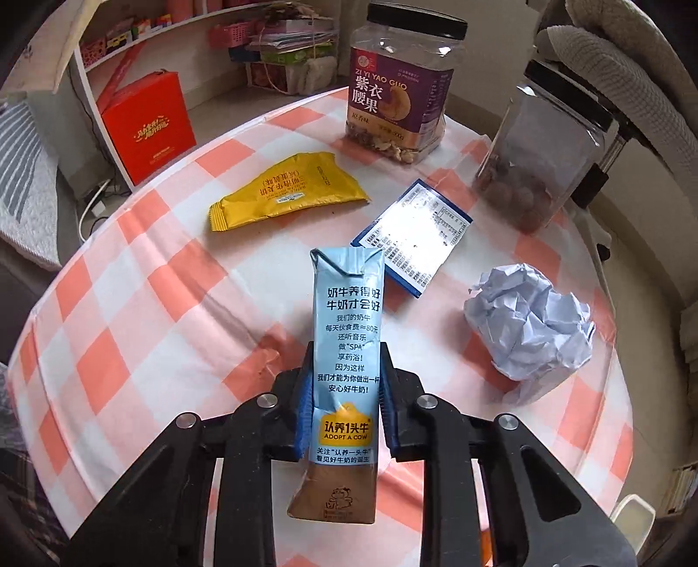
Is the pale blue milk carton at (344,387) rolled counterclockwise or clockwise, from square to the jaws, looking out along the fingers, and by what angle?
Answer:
Clockwise by 2 degrees
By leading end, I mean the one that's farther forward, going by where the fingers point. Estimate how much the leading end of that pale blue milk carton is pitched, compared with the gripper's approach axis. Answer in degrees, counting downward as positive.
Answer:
-58
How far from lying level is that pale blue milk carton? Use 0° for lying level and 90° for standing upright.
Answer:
11 degrees
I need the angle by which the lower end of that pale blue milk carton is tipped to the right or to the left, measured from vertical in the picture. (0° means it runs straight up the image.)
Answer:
To the left by 2 degrees
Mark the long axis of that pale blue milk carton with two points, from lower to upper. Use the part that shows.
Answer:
(339,523) and (349,246)
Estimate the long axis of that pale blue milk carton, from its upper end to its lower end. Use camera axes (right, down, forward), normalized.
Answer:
(-0.04, 0.95, -0.31)
